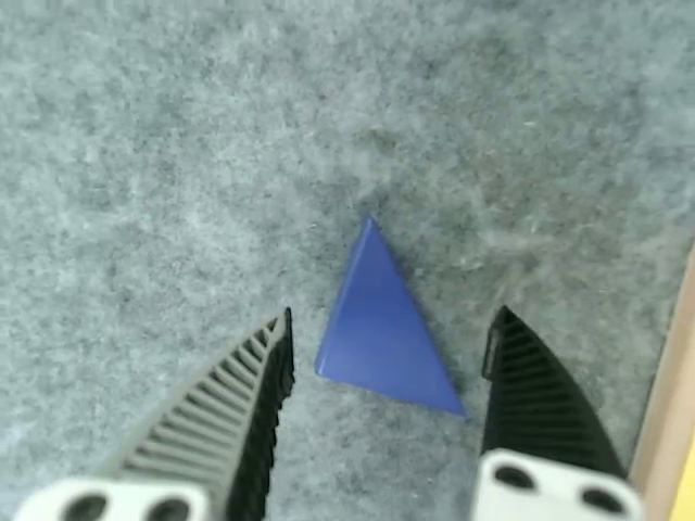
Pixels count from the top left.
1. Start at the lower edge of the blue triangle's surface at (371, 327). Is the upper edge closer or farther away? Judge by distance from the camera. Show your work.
Normal (right, down, forward): (-0.04, 0.15, -0.99)
Result: Closer.
